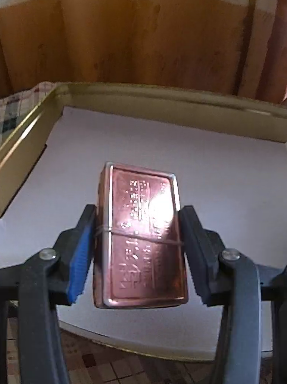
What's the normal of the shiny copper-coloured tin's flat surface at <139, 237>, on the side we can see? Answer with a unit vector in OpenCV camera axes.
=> (0.37, -0.45, -0.81)
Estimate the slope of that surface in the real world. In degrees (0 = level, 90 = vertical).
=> 25°
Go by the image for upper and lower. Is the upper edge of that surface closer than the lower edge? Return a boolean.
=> false
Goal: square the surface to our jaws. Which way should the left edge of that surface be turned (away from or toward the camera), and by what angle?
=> turn it away from the camera by 20°
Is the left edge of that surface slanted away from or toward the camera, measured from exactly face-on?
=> toward
